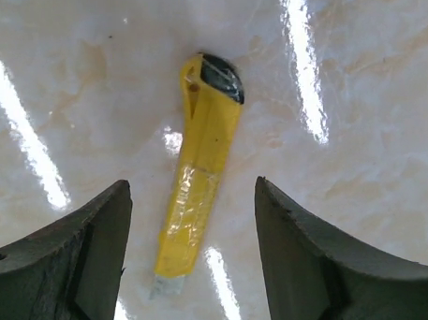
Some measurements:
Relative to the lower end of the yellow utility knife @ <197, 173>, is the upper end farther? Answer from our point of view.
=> nope
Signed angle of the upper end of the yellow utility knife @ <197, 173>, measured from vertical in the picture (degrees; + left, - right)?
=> -14
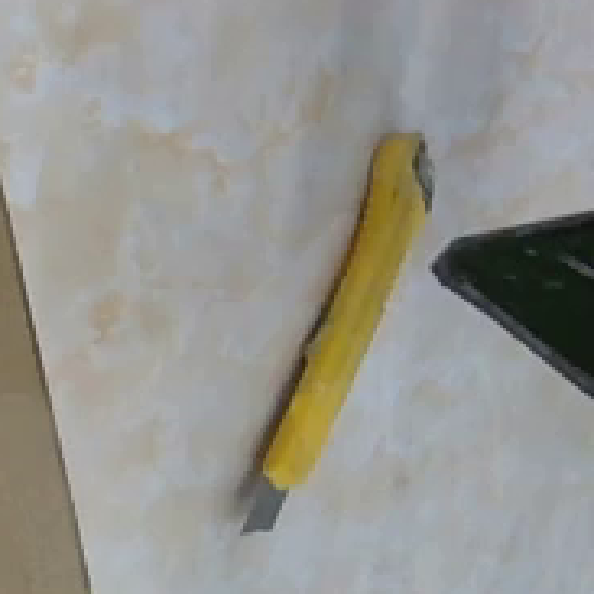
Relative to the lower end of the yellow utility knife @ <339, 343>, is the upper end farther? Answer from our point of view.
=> yep
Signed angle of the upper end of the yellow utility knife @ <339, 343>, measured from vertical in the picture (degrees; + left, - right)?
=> -23
